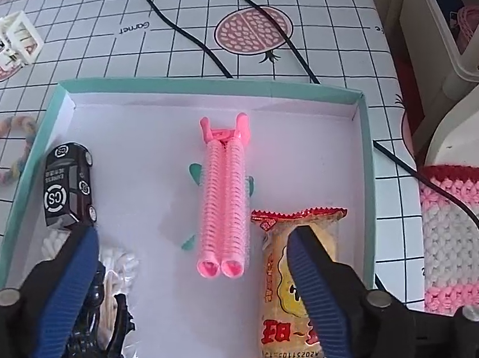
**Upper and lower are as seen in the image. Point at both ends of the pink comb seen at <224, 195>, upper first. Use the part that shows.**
<225, 112> and <221, 278>

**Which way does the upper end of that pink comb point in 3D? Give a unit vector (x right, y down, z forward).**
x=-0.01, y=-0.80, z=0.60

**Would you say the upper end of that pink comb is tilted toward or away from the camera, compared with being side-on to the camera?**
away

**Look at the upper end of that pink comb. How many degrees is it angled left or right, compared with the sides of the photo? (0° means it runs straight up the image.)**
1 degree right

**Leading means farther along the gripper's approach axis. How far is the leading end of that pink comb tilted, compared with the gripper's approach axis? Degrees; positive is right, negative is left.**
5

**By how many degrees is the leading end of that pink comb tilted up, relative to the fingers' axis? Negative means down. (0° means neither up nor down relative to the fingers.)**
32

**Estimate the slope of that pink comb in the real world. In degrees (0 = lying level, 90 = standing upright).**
15 degrees

